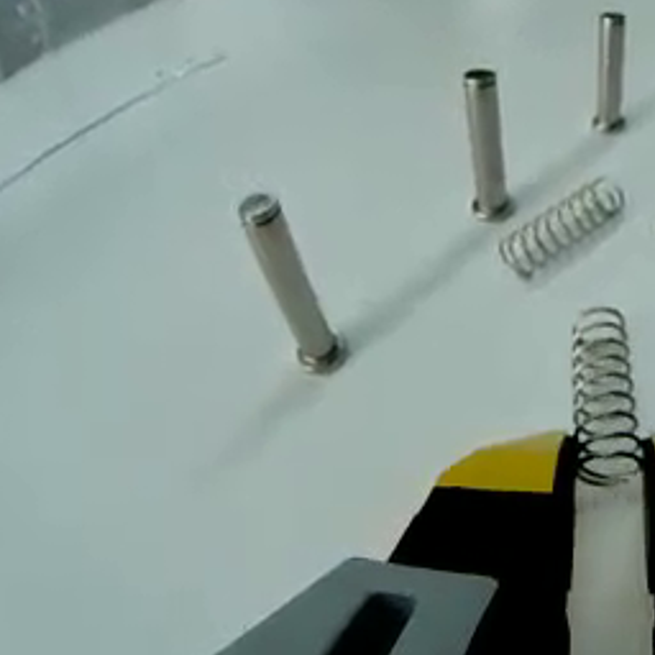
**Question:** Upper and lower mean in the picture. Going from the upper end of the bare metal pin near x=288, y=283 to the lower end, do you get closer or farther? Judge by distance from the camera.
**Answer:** farther

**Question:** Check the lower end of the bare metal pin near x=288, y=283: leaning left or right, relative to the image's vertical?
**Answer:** right

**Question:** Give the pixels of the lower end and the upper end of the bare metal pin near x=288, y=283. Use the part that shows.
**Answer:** x=329, y=370 and x=252, y=194

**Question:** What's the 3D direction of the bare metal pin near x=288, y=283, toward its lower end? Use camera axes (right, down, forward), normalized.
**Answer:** [0.30, 0.66, 0.69]

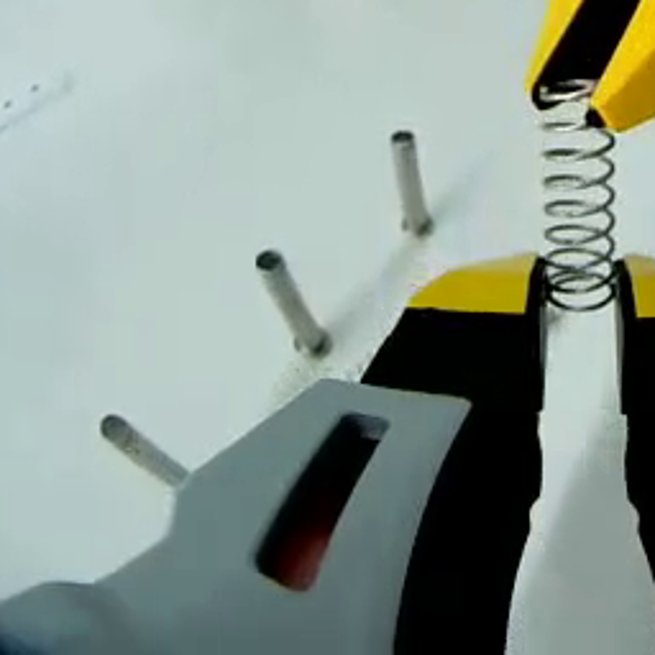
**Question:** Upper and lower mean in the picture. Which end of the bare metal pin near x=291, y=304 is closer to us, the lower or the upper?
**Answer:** upper

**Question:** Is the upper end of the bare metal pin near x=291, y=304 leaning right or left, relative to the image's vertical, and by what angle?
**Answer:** 30° left

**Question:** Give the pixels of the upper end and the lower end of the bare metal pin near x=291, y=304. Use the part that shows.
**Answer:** x=263, y=252 and x=321, y=355

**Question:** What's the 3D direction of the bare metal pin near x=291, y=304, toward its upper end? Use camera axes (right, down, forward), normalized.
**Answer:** [-0.26, -0.52, -0.81]

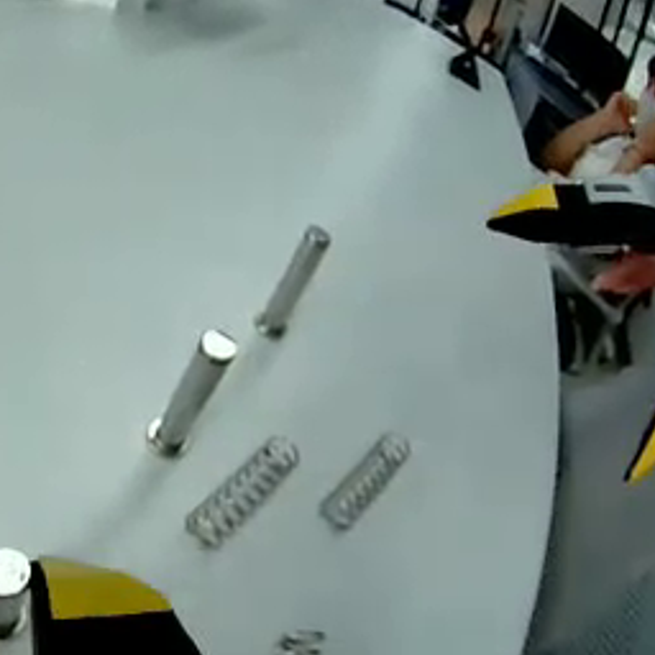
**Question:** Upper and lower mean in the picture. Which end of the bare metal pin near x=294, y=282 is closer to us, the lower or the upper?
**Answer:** upper

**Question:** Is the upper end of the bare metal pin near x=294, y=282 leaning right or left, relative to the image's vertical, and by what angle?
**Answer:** 28° right

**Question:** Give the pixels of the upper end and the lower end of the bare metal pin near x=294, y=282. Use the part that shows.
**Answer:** x=321, y=229 and x=264, y=334

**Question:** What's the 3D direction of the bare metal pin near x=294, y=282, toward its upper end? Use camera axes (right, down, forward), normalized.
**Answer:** [0.46, -0.64, -0.61]

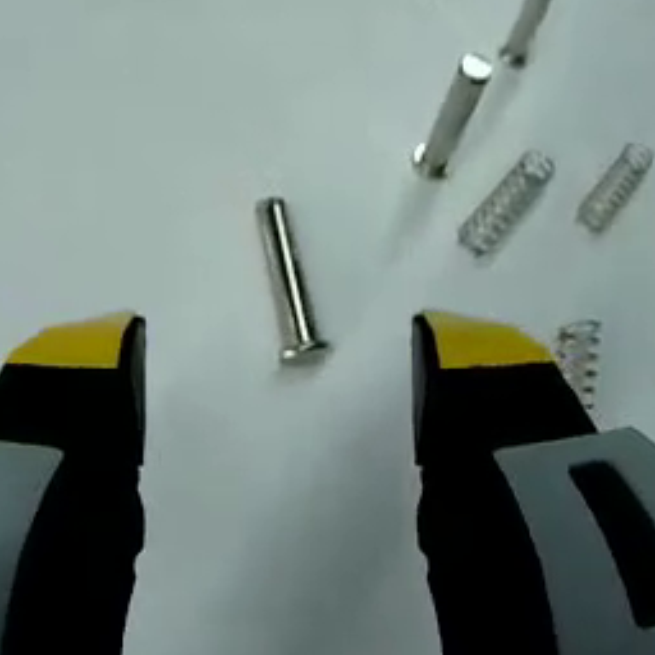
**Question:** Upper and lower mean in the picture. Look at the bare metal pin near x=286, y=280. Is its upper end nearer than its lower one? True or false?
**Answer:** false

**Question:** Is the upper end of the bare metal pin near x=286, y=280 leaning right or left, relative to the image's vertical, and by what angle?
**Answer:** 13° left

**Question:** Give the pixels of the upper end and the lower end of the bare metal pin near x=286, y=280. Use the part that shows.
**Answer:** x=268, y=198 and x=305, y=361

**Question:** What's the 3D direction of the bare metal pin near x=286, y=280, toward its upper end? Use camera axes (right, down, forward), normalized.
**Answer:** [-0.24, -0.91, 0.35]

